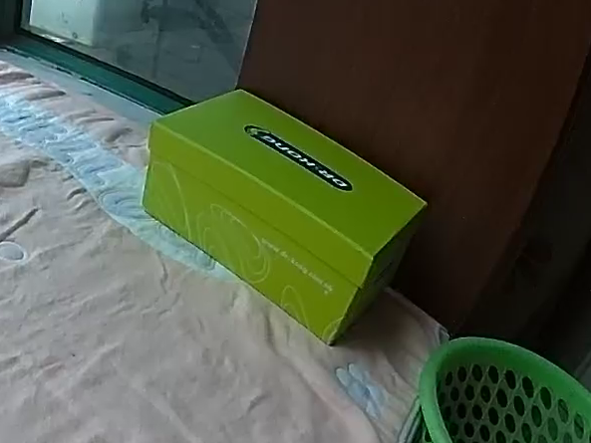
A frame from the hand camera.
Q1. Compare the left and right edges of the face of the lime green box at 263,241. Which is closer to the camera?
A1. Right.

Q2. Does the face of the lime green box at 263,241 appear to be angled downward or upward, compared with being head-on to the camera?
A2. Down.

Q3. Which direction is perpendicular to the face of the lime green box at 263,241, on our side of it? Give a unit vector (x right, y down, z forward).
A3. x=-0.48, y=0.31, z=-0.82

